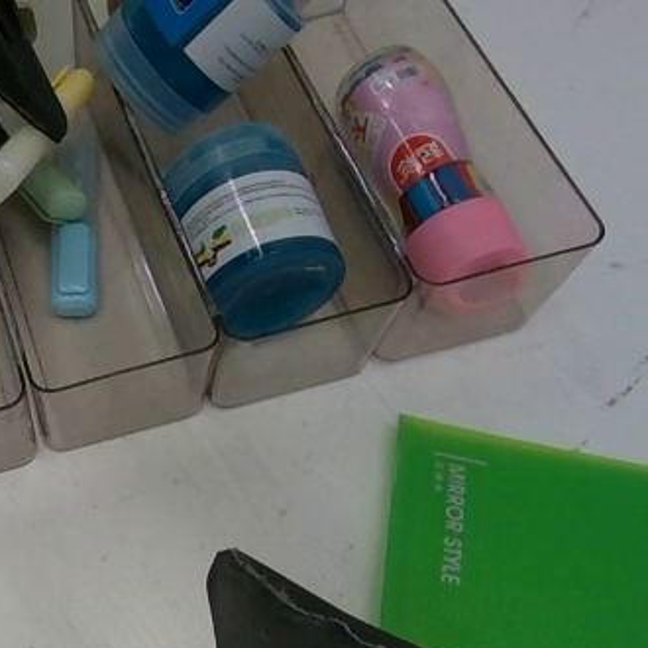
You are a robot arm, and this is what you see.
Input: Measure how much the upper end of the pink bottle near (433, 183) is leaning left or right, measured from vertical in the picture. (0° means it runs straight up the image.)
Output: Left by 26°
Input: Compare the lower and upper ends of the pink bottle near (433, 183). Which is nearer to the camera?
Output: Lower
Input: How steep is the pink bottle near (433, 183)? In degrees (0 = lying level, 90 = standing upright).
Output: 0°
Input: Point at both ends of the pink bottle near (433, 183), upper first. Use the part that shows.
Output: (371, 56) and (493, 307)
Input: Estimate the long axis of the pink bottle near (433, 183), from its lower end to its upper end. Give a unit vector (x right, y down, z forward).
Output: x=-0.32, y=-0.83, z=0.46
